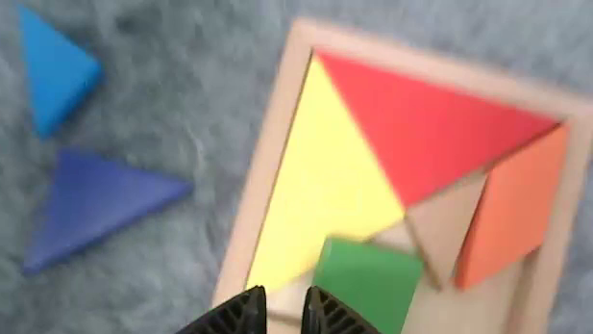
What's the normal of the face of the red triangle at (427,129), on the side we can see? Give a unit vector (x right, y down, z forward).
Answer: x=0.04, y=-0.17, z=-0.98
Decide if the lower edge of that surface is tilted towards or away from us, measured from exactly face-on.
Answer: towards
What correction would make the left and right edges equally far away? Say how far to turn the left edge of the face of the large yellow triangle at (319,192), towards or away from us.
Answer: turn it away from us by 5 degrees
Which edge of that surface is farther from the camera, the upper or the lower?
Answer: upper
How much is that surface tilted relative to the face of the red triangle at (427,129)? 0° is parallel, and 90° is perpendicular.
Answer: 2 degrees
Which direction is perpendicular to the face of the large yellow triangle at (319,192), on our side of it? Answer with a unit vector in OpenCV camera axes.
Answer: x=0.03, y=-0.21, z=-0.98
